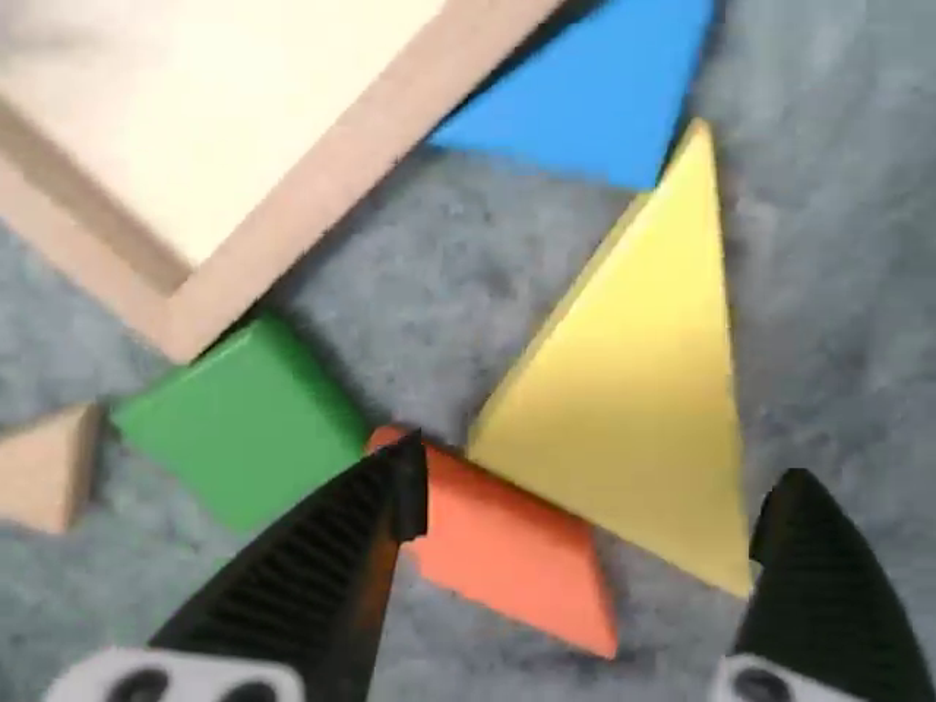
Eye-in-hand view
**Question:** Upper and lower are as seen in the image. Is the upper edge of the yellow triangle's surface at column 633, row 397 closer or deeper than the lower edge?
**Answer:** closer

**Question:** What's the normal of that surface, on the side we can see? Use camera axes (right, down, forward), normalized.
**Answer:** [-0.04, 0.49, -0.87]

